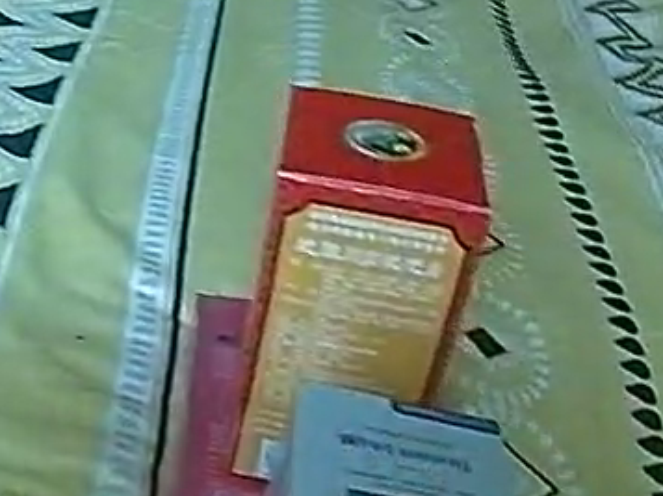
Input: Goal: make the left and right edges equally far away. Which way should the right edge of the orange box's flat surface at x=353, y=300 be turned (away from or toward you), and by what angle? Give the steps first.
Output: Normal (right, down, forward): x=-0.01, y=0.52, z=-0.85
Result: 0 deg
